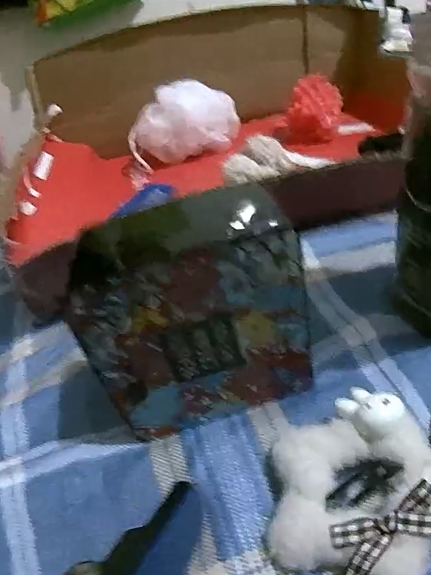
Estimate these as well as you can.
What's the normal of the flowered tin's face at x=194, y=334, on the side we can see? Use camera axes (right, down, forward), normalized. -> [0.18, 0.52, -0.83]
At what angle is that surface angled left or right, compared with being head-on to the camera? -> 11 degrees right.
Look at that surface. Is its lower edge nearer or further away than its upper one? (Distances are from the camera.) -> Further away.
